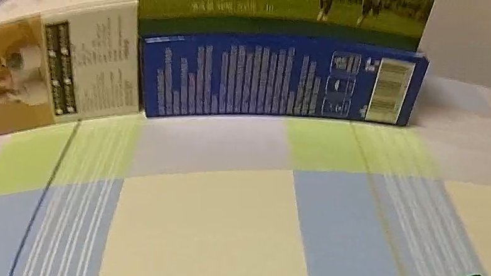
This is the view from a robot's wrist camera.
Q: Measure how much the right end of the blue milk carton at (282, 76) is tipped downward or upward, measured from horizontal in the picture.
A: 2 deg down
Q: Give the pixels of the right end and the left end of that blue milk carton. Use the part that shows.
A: (423, 91) and (140, 80)
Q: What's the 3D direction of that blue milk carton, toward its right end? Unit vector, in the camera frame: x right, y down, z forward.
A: (1.00, 0.02, 0.05)
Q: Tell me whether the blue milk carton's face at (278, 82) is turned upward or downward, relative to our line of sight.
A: down
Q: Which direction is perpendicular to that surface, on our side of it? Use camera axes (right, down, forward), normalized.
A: (0.04, 0.48, -0.88)
